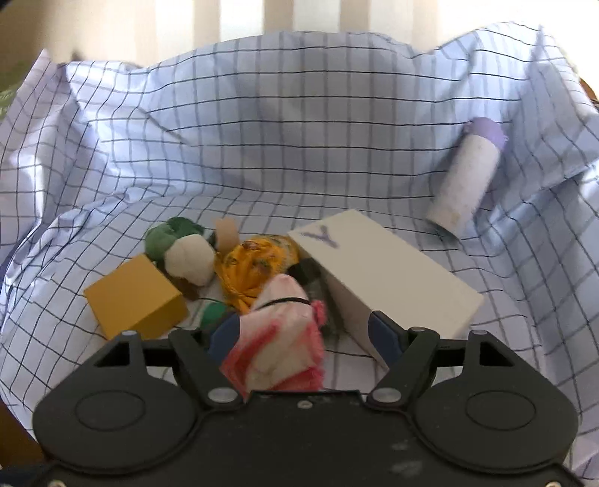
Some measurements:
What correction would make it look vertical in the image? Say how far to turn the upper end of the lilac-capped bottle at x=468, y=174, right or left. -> turn it 24 deg left
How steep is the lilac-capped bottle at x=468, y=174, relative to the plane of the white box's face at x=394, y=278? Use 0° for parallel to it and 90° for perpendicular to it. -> 48 deg
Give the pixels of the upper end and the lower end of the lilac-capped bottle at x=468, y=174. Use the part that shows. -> x=490, y=119 and x=442, y=229
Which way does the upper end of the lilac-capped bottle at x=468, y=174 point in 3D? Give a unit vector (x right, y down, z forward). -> [0.49, -0.86, -0.10]
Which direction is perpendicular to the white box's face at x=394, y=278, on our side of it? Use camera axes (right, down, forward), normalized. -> [-0.02, -0.80, -0.60]
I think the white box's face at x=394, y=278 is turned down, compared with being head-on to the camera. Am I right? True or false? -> false
